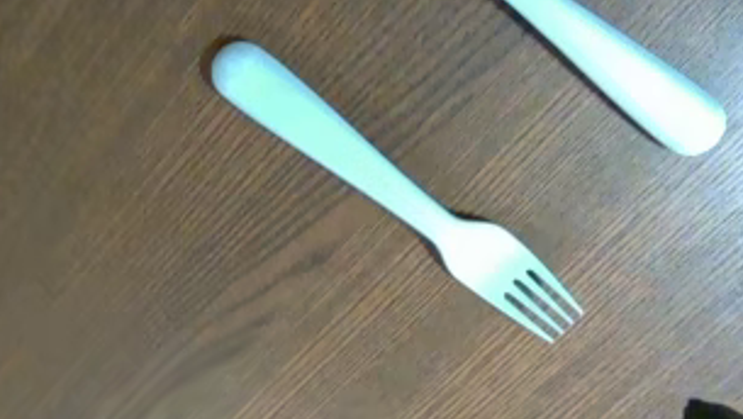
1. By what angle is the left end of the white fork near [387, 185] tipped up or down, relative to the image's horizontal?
up by 37 deg
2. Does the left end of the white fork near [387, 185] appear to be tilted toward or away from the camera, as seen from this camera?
toward the camera
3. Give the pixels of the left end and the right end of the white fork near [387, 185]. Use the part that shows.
[217, 54] and [571, 326]
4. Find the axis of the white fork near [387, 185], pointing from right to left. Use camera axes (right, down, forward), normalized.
x=-0.77, y=-0.59, z=-0.25
